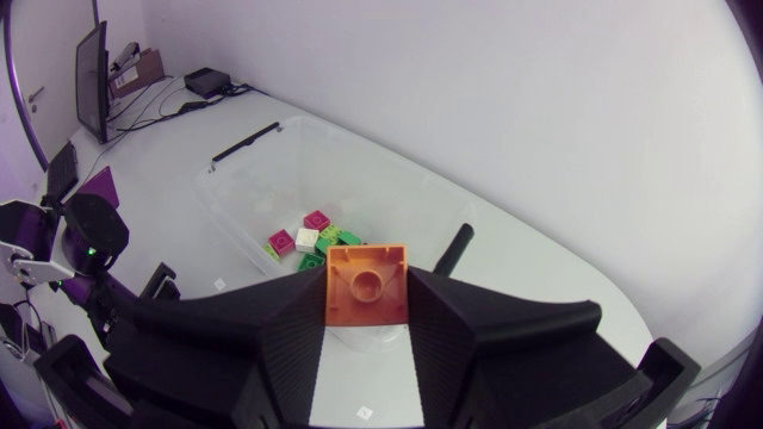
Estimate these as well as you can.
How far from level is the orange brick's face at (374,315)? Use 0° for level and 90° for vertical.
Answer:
20 degrees
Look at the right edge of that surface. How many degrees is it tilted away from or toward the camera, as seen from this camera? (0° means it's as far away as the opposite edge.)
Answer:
1 degree away from the camera
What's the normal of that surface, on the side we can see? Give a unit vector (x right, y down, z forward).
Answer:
(0.04, -0.37, -0.93)
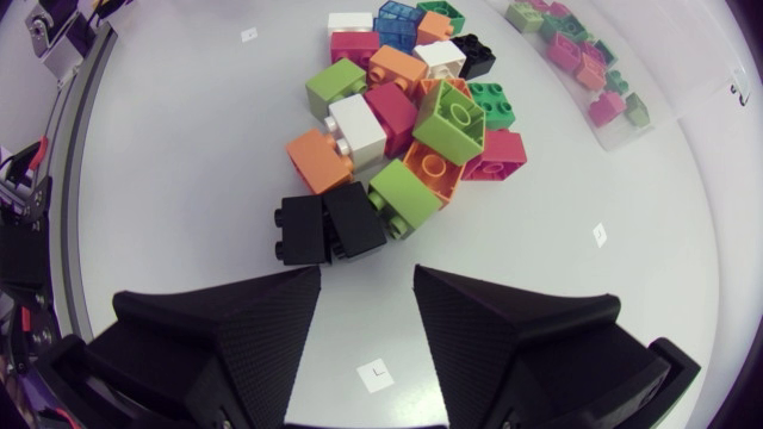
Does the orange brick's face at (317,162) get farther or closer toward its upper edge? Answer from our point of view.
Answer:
farther
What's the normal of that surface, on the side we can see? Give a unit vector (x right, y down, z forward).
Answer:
(0.08, -0.25, -0.96)
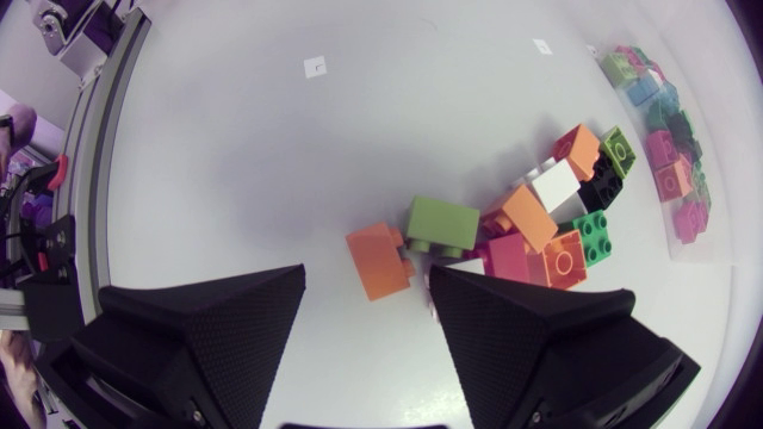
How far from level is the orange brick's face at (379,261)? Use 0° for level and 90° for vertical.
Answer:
2 degrees
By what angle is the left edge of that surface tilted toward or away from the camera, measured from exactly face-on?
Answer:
1 degree away from the camera
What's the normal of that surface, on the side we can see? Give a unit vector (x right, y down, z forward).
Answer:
(-0.02, -0.18, -0.98)
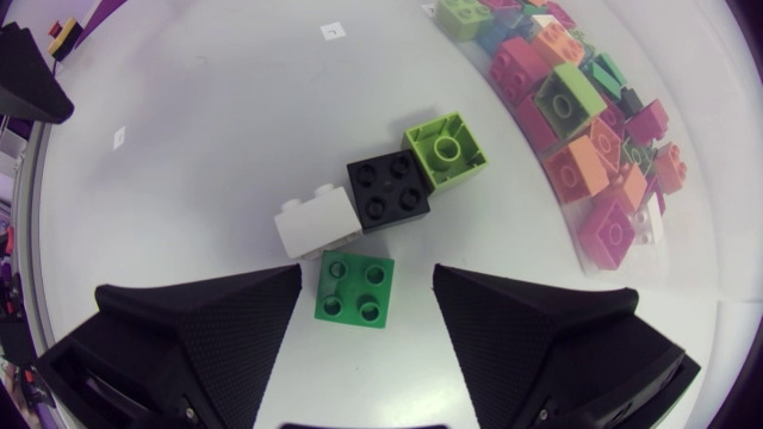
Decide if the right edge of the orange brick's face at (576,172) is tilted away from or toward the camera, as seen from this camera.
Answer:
toward the camera
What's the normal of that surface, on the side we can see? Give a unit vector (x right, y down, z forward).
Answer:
(-0.91, 0.42, -0.03)
